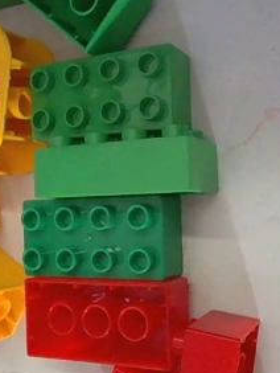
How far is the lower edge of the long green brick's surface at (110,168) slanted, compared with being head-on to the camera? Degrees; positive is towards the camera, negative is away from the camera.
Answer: 4
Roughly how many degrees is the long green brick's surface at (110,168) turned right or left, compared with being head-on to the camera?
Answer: 30 degrees left
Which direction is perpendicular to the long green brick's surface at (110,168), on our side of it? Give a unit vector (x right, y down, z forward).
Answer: x=-0.44, y=-0.04, z=-0.89
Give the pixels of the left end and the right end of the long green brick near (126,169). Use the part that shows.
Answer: (33,175) and (216,163)
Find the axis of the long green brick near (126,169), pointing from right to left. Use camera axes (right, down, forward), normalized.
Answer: x=-0.90, y=0.05, z=0.42
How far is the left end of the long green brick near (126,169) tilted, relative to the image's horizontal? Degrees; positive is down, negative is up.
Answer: 4
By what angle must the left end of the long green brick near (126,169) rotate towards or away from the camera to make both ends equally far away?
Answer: Turn it 27 degrees towards the camera
